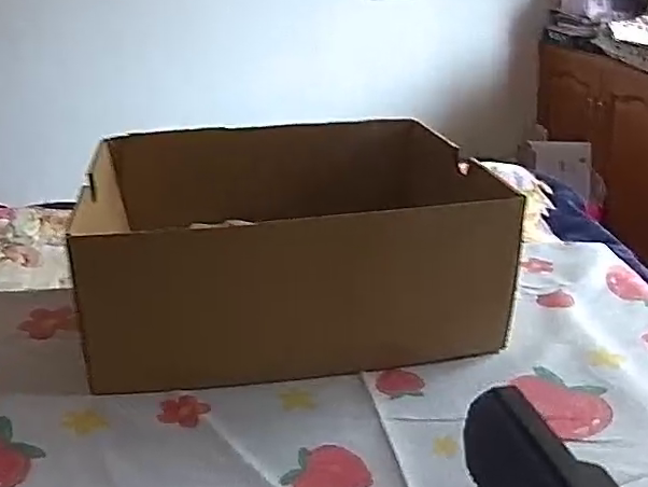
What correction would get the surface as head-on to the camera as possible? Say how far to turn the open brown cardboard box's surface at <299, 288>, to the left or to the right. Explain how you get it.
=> Normal (right, down, forward): (0.22, 0.44, -0.87)
Result: Turn it left by 12°.
